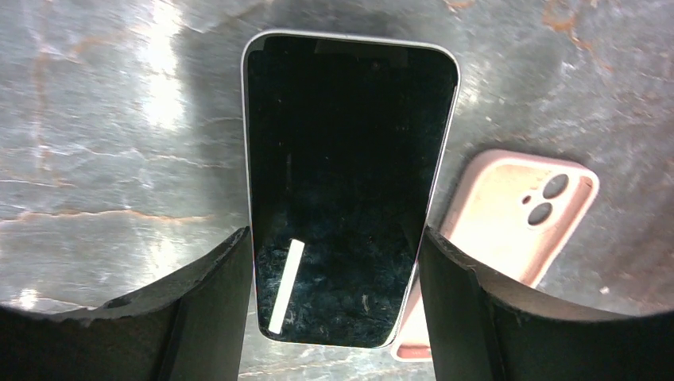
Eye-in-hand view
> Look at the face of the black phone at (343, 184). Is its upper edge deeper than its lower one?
No
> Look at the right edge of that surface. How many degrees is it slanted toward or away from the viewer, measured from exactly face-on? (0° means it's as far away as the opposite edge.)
Away by 1°
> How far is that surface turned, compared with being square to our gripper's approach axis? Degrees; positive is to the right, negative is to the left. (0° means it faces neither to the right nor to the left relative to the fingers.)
1
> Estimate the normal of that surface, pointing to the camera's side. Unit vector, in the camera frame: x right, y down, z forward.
x=0.00, y=0.45, z=-0.89
